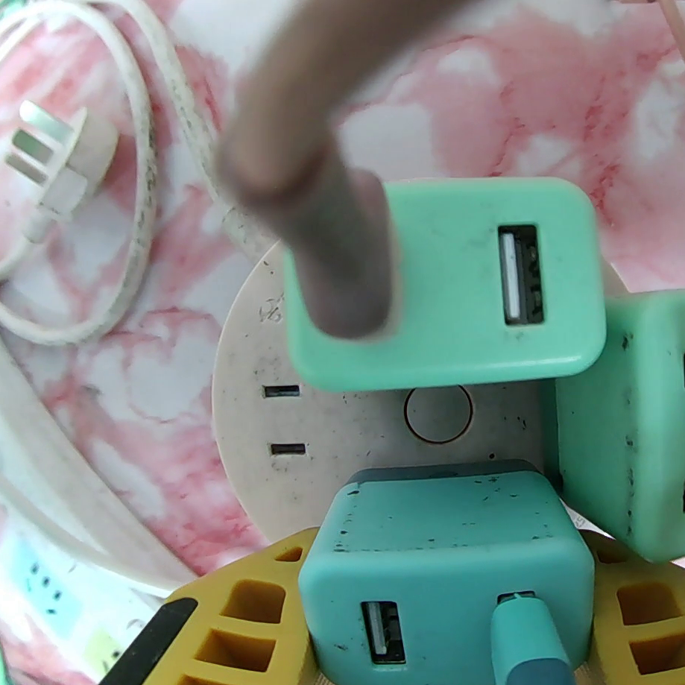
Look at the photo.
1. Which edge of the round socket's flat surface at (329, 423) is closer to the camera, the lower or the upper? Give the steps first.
Normal (right, down, forward): [-0.18, 0.09, -0.98]
Result: upper
